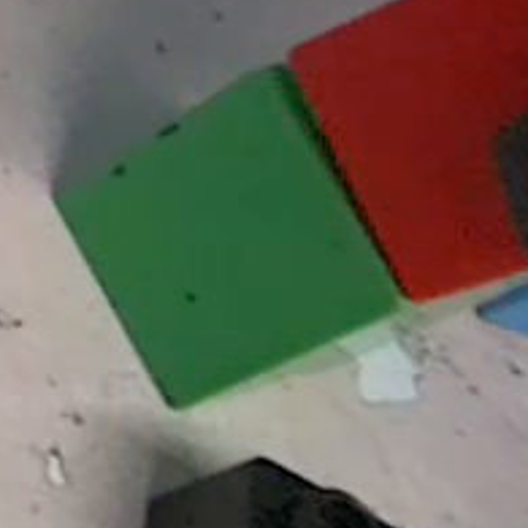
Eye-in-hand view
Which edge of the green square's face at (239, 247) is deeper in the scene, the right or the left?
The left edge.
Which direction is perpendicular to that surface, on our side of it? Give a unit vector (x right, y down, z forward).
(-0.64, 0.30, -0.71)
